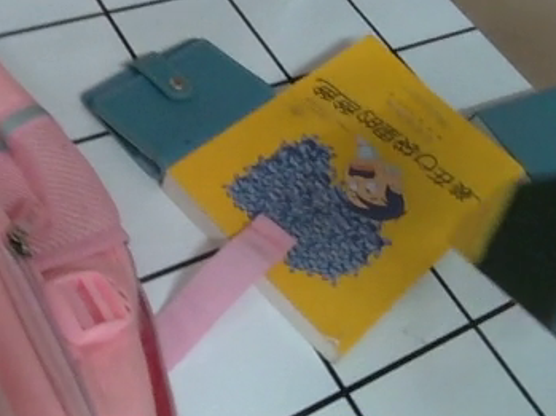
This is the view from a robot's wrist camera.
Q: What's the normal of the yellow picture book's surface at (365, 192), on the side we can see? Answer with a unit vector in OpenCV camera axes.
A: [0.38, -0.50, -0.78]
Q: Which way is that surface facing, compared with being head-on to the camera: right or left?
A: right
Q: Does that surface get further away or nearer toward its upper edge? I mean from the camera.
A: further away
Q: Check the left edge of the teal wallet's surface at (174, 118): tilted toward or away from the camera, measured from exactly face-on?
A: toward
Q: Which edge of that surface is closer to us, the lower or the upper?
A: lower
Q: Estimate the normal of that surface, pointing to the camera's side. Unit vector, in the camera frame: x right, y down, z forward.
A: [0.31, -0.56, -0.77]
